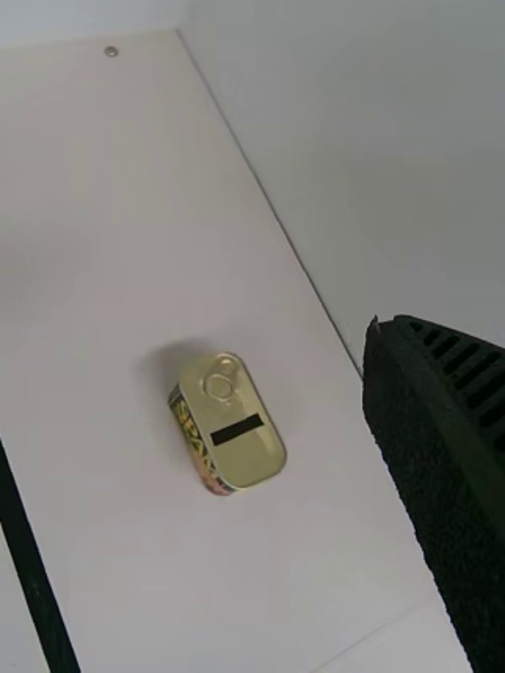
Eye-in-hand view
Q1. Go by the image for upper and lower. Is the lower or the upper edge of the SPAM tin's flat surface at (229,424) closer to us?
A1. The lower edge.

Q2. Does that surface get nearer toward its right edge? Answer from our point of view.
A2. No.

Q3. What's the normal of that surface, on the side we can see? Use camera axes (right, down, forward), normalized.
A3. (0.31, -0.38, -0.87)

